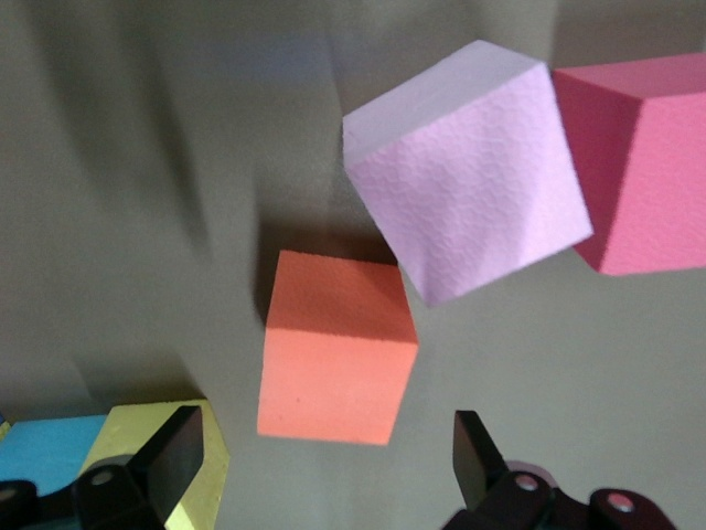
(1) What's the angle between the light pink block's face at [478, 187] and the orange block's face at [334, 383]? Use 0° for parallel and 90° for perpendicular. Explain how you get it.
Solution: Normal (right, down, forward): x=0.03, y=0.53, z=-0.85
Other normal: x=0.04, y=0.51, z=-0.86
Result: 2 deg
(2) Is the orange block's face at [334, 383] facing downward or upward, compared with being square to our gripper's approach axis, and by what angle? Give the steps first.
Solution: Normal (right, down, forward): x=0.04, y=0.51, z=-0.86
Fingers: x=0.01, y=-0.08, z=1.00
Result: 27 deg downward
